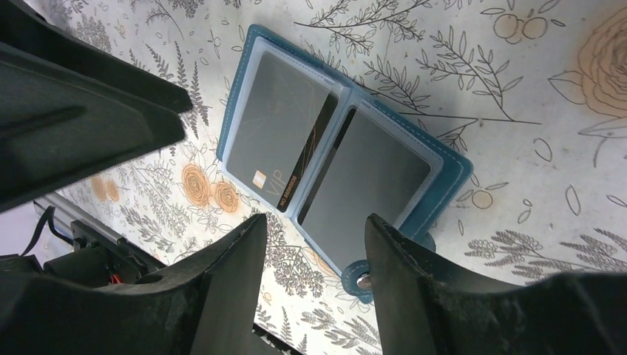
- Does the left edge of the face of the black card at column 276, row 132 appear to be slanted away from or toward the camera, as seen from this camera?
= away
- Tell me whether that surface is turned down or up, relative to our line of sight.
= down
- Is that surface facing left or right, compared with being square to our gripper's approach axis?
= left
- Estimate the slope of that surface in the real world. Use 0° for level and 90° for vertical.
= 3°
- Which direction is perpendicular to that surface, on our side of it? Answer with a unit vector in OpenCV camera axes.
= x=-0.52, y=0.24, z=-0.82
